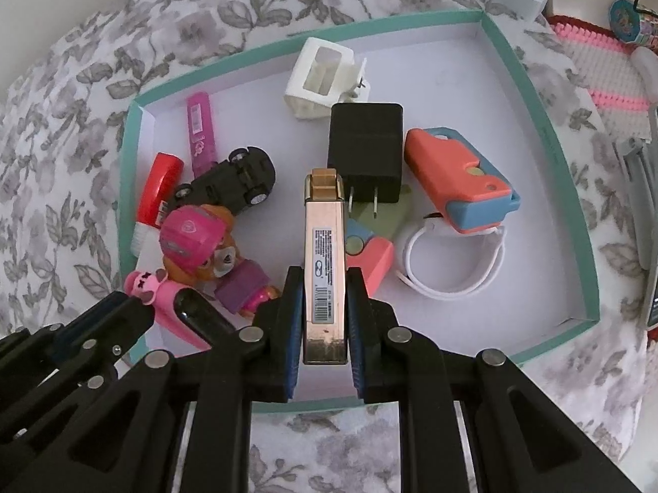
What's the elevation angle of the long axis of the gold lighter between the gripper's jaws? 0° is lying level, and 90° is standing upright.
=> 15°
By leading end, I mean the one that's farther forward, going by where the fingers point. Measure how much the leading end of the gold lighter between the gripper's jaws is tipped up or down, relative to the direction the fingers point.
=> 45° up
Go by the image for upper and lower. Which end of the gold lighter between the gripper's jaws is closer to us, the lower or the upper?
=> Lower
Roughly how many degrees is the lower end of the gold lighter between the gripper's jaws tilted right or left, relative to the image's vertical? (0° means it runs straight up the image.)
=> 0°
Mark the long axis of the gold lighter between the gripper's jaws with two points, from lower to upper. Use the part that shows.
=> <324, 364> and <325, 168>
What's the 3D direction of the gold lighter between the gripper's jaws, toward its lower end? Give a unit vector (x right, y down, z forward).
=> (0.01, 0.93, -0.36)
